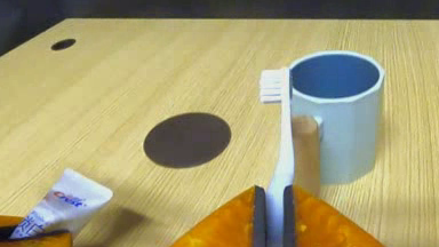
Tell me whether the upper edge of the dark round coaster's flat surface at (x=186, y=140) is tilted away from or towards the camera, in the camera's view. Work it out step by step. Normal (right, down, forward): (-0.20, -0.74, -0.64)
Result: Away.
